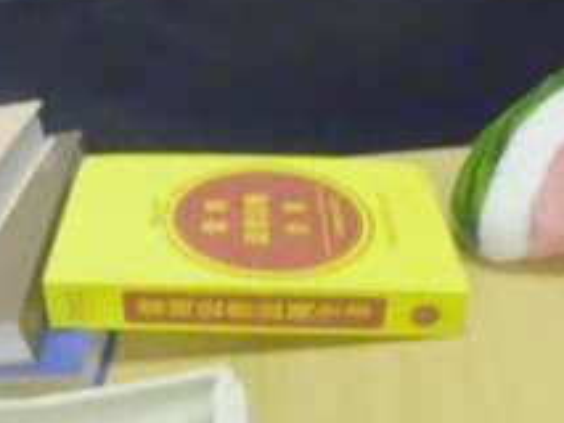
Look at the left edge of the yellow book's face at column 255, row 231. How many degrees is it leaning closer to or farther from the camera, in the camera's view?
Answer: Closer to the camera by 6 degrees.
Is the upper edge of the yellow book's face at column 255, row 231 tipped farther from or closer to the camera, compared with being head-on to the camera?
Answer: Farther from the camera.
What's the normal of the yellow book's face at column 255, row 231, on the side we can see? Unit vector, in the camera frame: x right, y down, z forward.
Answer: (0.08, -0.84, -0.54)
